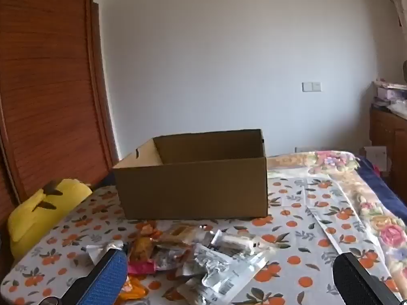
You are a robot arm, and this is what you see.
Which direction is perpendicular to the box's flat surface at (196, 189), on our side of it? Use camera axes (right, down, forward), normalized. [-0.17, 0.34, -0.92]
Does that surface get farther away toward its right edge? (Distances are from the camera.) No
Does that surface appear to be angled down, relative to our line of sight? Yes
